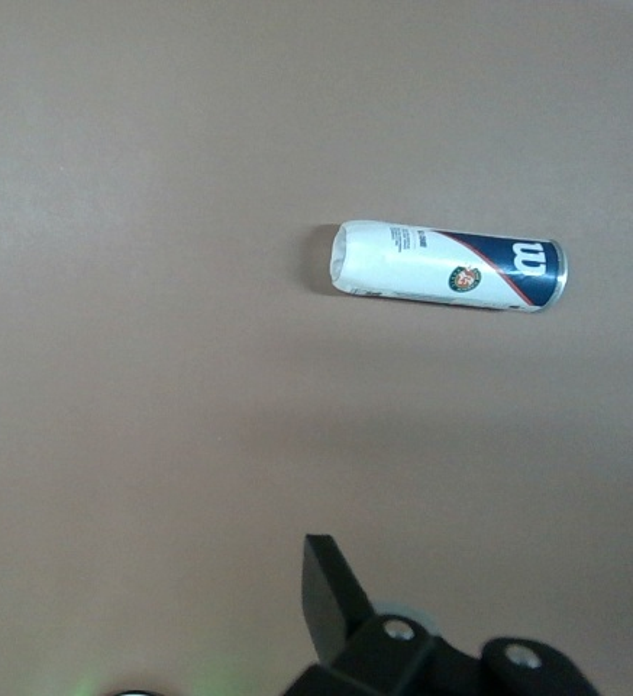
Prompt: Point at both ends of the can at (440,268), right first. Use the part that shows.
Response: (564,284) and (332,253)

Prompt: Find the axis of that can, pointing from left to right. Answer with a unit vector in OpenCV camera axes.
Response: x=0.97, y=0.14, z=0.20

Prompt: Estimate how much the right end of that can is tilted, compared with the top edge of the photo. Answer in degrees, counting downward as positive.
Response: 8

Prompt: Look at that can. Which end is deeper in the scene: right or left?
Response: Right

